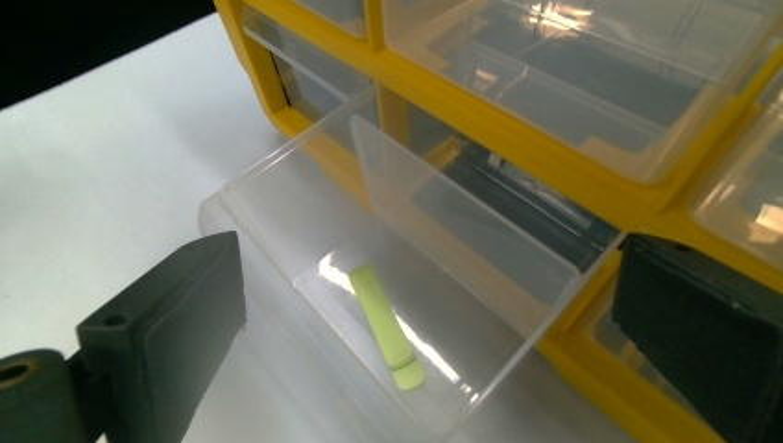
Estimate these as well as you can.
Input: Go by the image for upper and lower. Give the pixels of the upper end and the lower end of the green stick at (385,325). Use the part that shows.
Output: (356,267) and (415,387)
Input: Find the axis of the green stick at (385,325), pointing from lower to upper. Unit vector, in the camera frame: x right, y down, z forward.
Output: x=-0.43, y=-0.73, z=0.54
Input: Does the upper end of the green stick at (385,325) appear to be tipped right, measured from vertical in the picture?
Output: No.
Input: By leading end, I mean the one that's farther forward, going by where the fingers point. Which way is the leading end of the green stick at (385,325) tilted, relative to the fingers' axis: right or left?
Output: Left.
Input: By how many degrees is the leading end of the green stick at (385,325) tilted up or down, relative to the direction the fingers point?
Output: 36 degrees up.
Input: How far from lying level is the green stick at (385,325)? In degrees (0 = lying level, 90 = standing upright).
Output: 1 degree.
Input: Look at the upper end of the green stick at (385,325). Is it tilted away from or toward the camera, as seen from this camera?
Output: Away from the camera.
